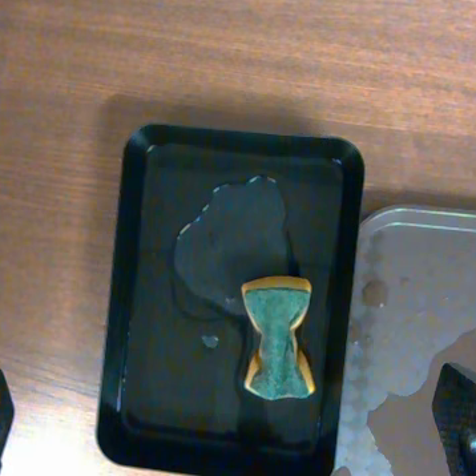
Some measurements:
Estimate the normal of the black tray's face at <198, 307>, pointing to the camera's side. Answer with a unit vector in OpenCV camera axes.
(-0.06, -0.02, -1.00)
